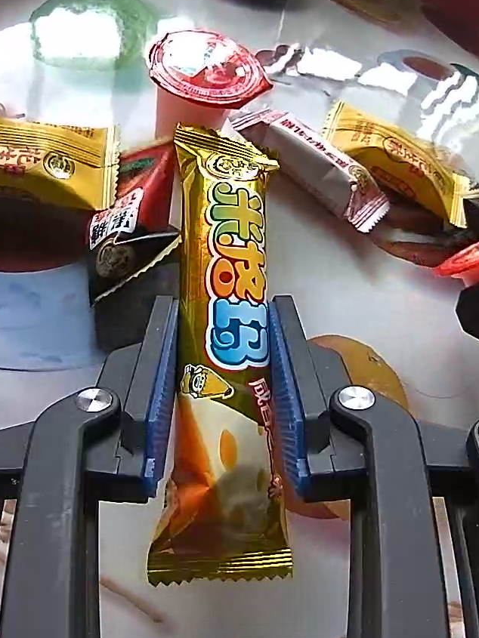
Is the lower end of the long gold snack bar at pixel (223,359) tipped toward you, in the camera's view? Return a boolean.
True
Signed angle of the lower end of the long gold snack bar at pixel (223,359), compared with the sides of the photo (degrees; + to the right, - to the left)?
-1
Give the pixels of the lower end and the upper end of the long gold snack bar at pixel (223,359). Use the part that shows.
(217,587) and (228,126)
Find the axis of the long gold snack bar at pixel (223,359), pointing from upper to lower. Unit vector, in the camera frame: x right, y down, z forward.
(0.00, 0.93, -0.36)
